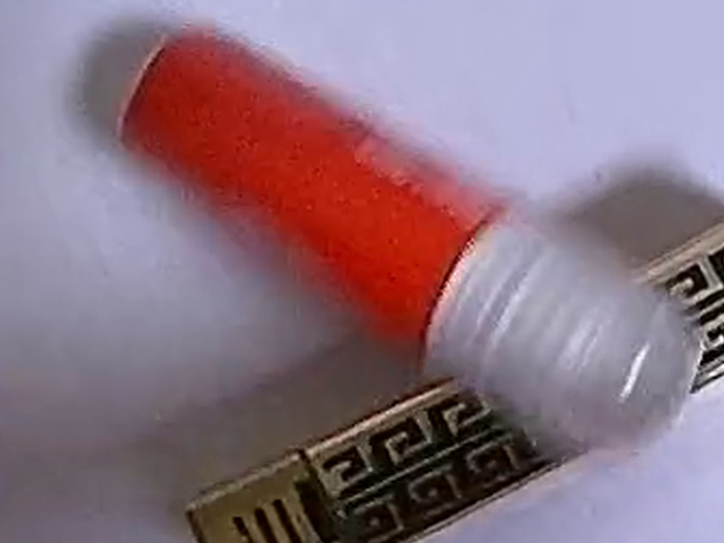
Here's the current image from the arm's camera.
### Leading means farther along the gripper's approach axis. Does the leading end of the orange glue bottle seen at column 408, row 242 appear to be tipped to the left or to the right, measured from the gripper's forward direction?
left

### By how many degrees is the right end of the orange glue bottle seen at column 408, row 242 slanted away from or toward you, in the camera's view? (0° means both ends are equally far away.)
21 degrees toward

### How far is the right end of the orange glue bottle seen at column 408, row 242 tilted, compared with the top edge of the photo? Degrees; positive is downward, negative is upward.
33

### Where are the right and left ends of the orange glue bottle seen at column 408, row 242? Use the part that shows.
column 677, row 413 and column 142, row 65

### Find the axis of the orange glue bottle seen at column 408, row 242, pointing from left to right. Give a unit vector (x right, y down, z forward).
[0.77, 0.53, -0.35]

